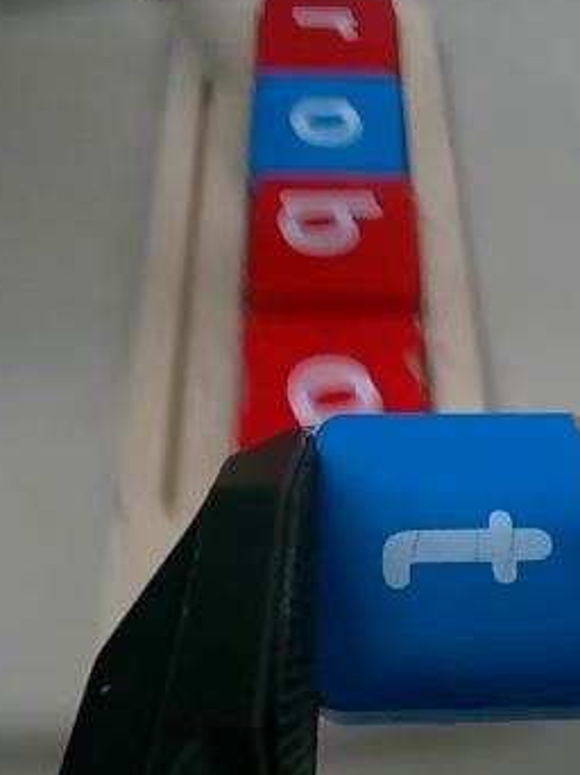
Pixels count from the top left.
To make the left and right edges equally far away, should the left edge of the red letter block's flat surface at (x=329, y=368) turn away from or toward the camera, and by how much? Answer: turn it 1 degree toward the camera
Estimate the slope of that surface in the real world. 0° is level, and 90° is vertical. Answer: 1 degree
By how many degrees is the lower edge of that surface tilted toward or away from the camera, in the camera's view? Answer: 35 degrees toward the camera
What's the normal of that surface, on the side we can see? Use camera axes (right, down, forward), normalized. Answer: [-0.05, -0.56, -0.83]
